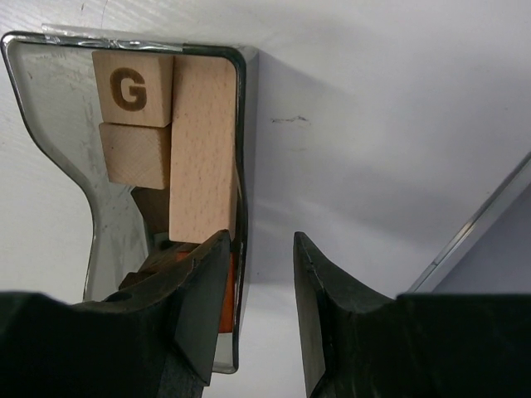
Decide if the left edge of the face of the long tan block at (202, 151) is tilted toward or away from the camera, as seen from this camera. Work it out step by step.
Normal (right, down, forward): [-0.12, 0.27, -0.95]
Result: Away

